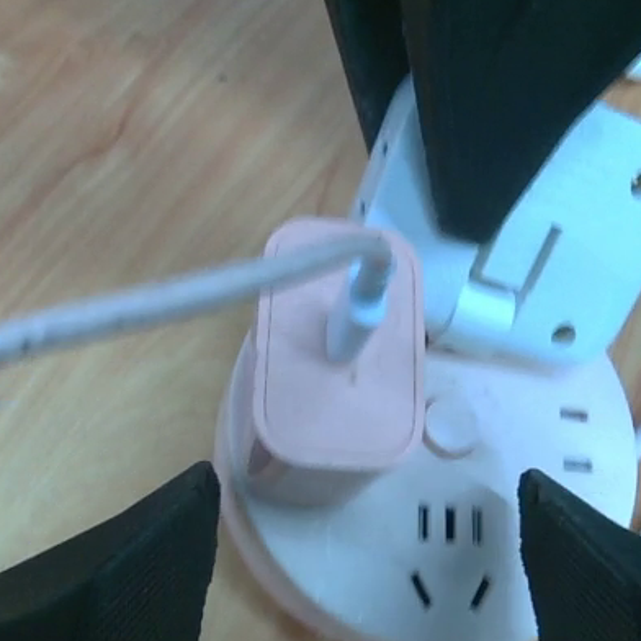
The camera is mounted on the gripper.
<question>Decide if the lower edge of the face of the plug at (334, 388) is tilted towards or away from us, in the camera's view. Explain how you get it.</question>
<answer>Normal (right, down, forward): (0.06, -0.36, -0.93)
Result: Towards.</answer>
